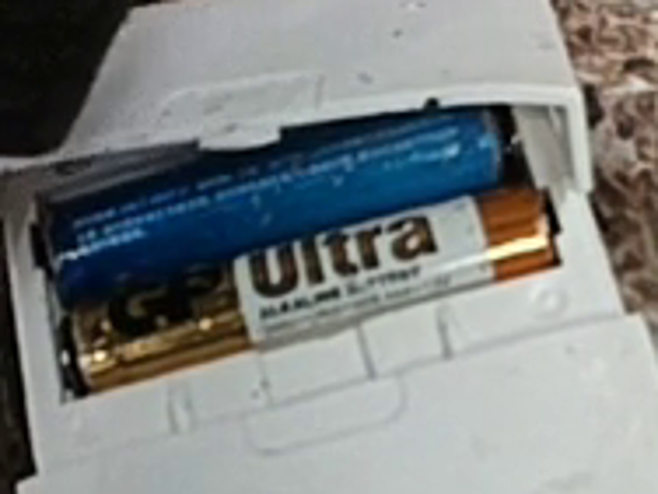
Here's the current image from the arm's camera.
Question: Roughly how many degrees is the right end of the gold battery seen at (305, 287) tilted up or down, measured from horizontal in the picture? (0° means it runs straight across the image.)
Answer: Up by 16 deg

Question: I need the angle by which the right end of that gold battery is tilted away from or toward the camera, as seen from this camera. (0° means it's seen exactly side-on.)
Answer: Toward by 4 deg

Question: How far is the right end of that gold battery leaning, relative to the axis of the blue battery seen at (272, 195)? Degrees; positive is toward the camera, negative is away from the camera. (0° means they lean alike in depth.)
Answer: -3

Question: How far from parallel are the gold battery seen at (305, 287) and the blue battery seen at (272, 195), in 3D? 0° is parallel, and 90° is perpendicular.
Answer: 4 deg

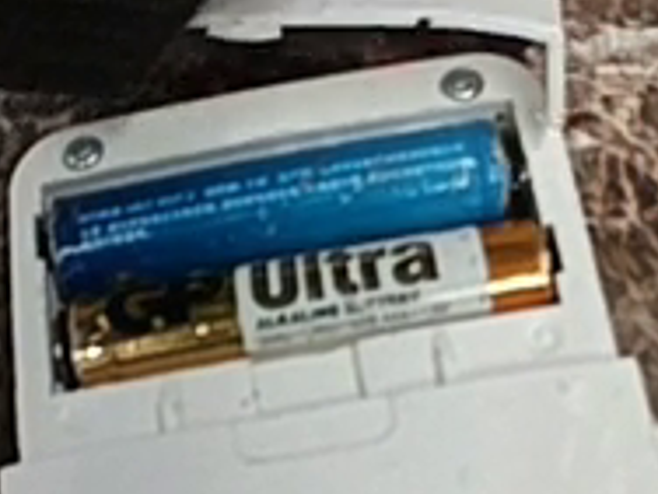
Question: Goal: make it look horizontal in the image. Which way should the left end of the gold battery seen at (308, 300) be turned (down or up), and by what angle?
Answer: Turn it up by 10 deg

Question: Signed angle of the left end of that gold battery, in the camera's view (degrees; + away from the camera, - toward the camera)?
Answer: 4

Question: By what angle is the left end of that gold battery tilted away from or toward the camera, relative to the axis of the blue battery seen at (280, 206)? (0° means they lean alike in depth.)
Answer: 0 deg

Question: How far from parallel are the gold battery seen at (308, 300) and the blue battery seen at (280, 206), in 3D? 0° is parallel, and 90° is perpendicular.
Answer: 1 deg

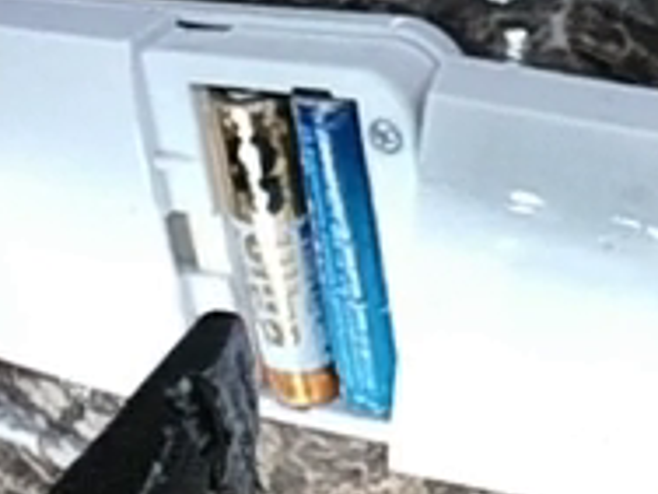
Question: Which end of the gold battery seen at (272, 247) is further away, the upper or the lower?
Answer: Lower

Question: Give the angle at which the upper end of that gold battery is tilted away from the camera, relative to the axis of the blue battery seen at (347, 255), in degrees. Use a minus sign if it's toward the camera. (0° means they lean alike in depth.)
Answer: 0

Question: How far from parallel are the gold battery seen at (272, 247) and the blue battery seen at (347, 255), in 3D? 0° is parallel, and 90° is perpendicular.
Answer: 0 deg

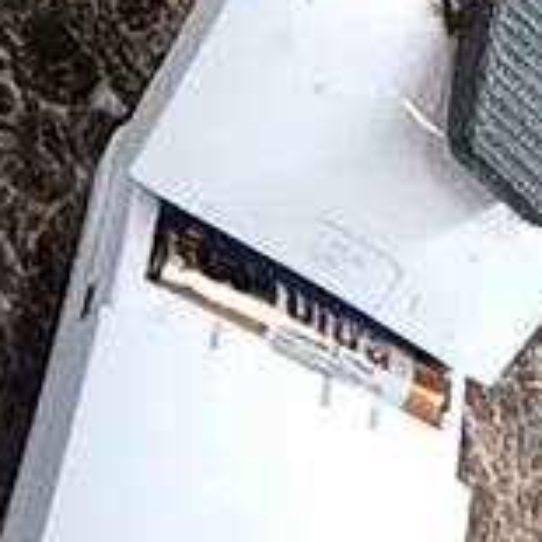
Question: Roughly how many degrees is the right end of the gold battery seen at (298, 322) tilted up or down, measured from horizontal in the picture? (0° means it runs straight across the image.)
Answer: Down by 29 deg

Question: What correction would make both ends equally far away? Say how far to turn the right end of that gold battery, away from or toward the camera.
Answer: Turn it toward the camera by 23 deg

